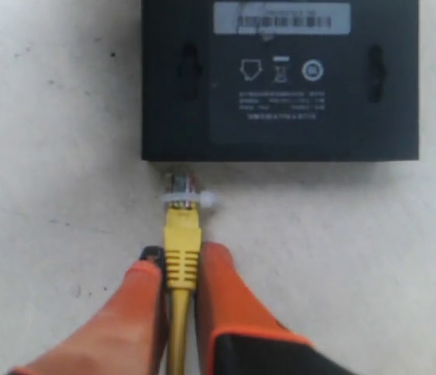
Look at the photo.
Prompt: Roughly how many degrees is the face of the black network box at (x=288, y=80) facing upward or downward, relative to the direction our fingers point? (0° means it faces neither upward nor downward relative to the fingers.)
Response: Up by 22 degrees.

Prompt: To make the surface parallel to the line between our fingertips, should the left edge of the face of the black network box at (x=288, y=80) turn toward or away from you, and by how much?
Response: Turn it away from me by 1 degree.

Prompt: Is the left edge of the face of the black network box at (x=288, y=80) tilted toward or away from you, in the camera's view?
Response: Toward.

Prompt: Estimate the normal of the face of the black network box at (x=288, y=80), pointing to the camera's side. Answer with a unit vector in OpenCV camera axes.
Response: x=0.12, y=0.02, z=-0.99

